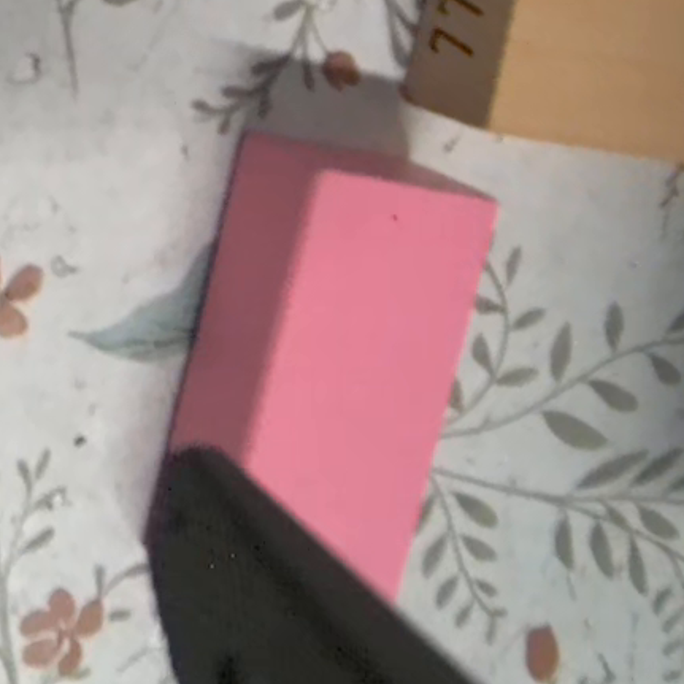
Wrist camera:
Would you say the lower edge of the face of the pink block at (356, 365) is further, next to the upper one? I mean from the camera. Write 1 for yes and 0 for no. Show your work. Normal (right, down, forward): [0.61, 0.41, -0.68]
Result: 1
